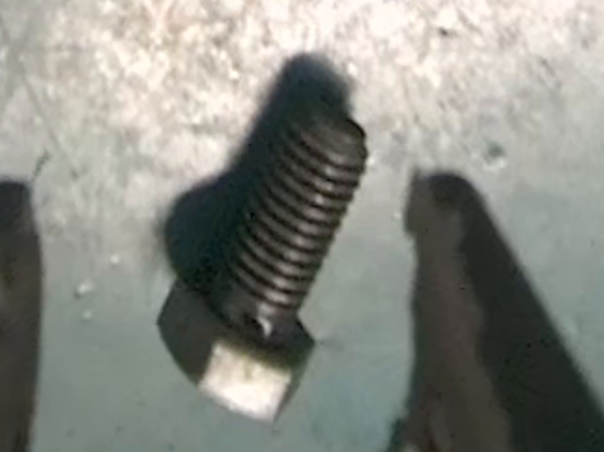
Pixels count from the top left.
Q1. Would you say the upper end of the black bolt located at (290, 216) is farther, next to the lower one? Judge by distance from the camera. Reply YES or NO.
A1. NO

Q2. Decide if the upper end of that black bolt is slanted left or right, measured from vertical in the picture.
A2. right

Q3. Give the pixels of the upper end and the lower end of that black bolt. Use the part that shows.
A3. (339, 109) and (238, 329)

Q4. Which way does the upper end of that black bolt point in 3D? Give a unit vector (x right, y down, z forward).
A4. [0.46, -0.82, -0.33]

